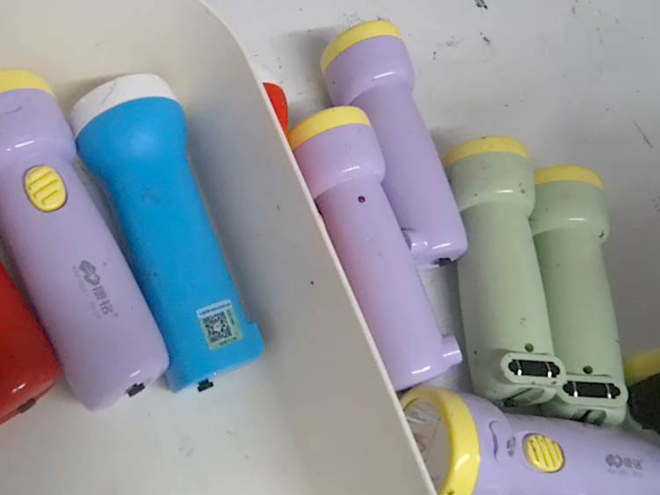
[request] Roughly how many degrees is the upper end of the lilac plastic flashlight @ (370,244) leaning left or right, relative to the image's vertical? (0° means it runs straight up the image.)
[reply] 22° left.
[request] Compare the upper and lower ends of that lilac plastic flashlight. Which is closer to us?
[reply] Lower.
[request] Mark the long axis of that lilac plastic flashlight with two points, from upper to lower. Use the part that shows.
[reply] (318,113) and (425,382)
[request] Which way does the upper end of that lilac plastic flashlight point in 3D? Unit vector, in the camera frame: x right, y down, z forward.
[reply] x=-0.36, y=-0.91, z=0.21
